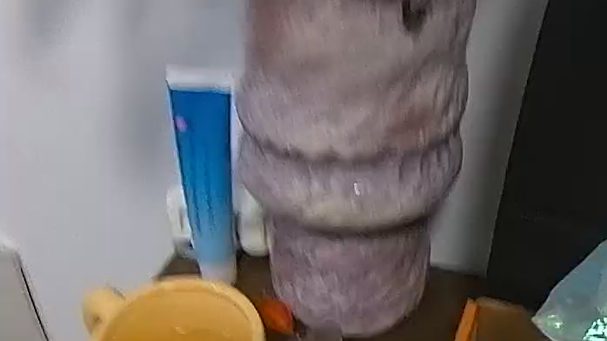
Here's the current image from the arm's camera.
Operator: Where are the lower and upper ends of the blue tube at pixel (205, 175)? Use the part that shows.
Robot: (219, 286) and (200, 64)
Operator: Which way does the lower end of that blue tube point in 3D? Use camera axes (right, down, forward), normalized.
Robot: (0.02, 0.87, 0.49)
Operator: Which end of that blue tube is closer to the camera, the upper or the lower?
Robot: upper
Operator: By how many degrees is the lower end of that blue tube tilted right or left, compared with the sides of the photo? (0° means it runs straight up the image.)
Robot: right by 5°
